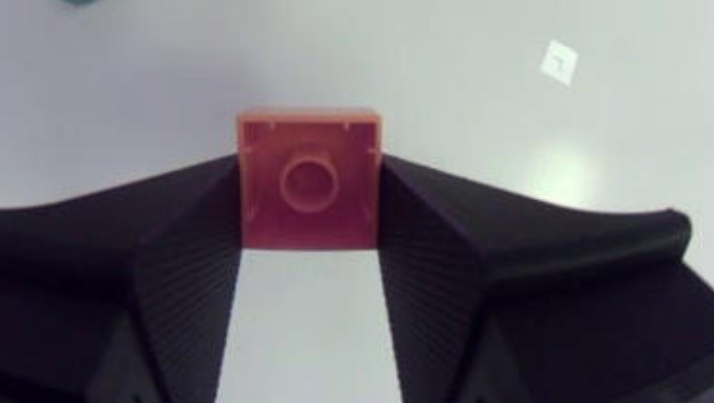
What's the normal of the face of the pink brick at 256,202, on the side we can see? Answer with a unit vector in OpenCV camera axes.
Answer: x=0.06, y=0.31, z=-0.95
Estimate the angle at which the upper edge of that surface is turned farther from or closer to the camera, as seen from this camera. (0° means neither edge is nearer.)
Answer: 18° closer
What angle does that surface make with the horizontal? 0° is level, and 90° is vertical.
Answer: 6°
